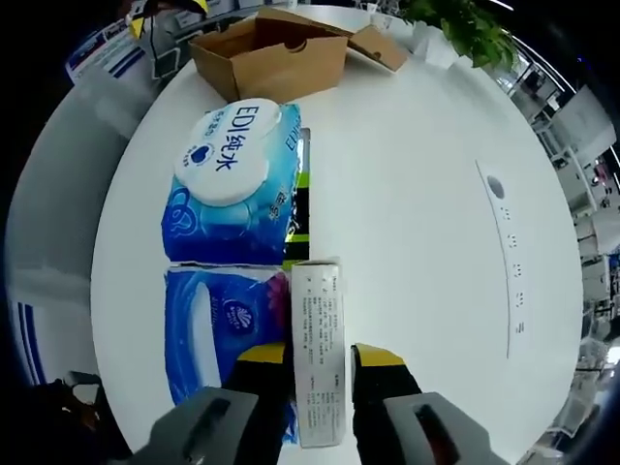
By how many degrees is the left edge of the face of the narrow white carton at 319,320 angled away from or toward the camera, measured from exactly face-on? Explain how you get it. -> Normal (right, down, forward): [0.05, -0.35, -0.93]
Result: 5 degrees toward
